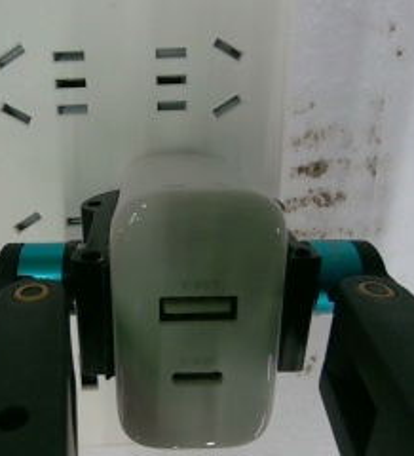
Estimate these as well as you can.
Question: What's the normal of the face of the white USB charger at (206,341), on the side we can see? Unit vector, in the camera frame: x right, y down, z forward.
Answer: x=0.14, y=0.26, z=-0.96

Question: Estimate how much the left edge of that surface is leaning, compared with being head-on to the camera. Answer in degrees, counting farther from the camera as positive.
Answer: -9

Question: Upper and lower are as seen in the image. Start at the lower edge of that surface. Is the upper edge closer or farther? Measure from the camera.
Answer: Closer.

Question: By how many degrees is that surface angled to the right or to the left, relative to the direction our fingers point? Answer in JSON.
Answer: {"direction": "left", "degrees": 1}

